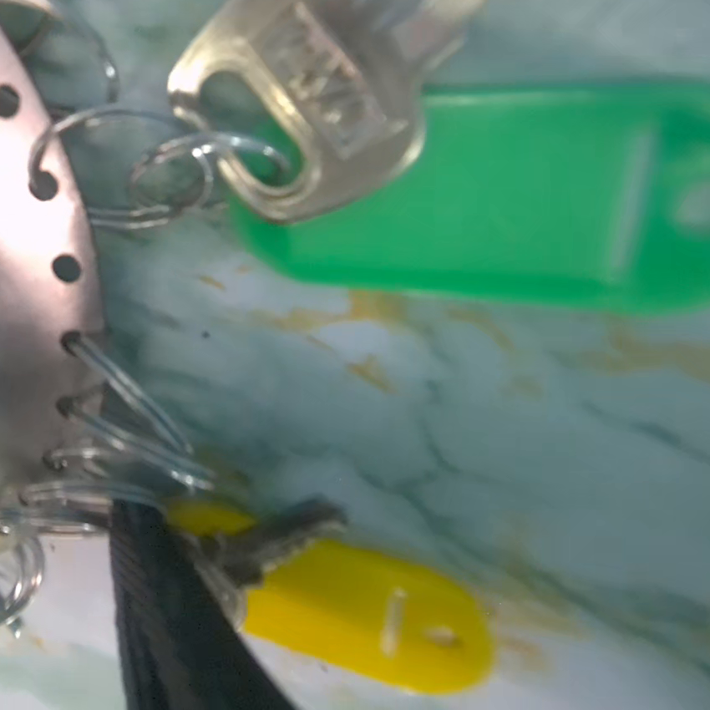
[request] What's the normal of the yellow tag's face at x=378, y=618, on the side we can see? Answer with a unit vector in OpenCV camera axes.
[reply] (0.07, 0.52, -0.85)
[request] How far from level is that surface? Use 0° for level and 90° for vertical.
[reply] 4°
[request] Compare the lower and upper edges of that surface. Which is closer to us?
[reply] the upper edge
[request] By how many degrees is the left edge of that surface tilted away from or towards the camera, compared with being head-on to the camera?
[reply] 0°
